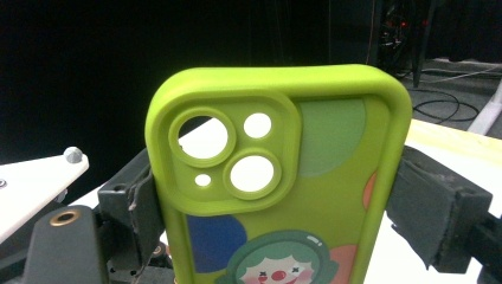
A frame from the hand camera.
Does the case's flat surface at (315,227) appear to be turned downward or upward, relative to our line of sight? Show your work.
Normal (right, down, forward): [0.10, 0.40, -0.91]
Result: Downward
